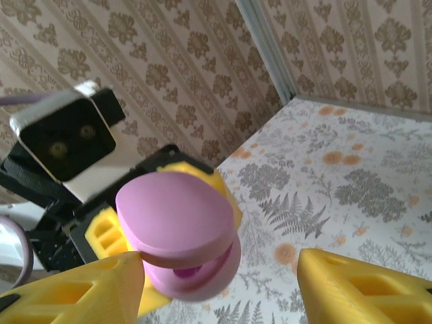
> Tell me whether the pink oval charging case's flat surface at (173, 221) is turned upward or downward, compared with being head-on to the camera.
upward
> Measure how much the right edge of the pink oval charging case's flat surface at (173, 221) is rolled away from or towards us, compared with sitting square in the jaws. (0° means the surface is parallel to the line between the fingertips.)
4° away from us
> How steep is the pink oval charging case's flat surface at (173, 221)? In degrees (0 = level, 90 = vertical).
34°
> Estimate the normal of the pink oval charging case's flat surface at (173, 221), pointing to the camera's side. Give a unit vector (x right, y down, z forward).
x=0.06, y=-0.86, z=-0.51
